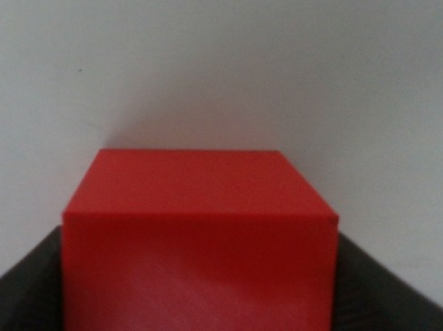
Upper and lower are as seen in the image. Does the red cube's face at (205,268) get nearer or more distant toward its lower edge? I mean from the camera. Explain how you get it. Normal (right, down, forward): x=0.16, y=0.21, z=-0.97
Result: more distant
